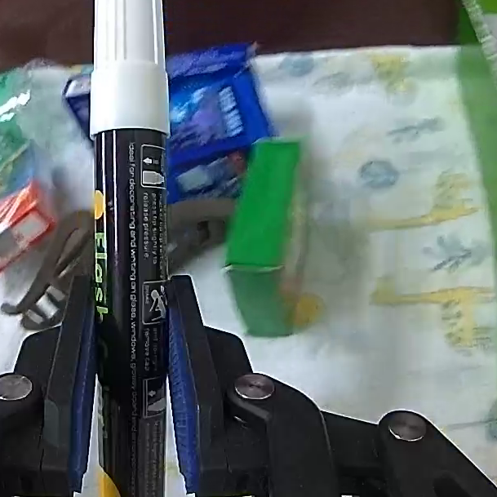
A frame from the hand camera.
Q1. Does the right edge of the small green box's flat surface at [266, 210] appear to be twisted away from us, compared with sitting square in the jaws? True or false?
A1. False.

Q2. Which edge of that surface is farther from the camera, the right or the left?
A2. Left.

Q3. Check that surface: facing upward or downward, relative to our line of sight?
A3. Up.

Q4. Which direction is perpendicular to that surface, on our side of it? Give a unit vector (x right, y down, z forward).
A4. x=-0.15, y=-0.55, z=-0.82

